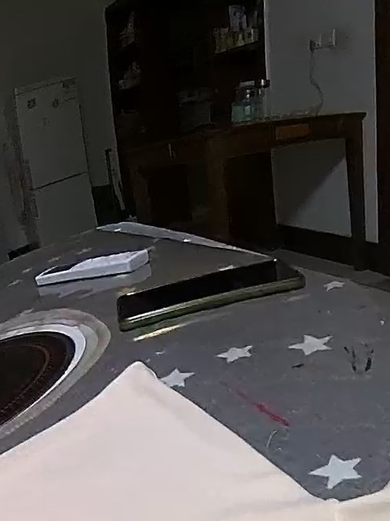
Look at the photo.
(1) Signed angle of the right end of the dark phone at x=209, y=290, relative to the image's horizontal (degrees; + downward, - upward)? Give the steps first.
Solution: Ends: right x=302, y=270; left x=117, y=316
Result: -14
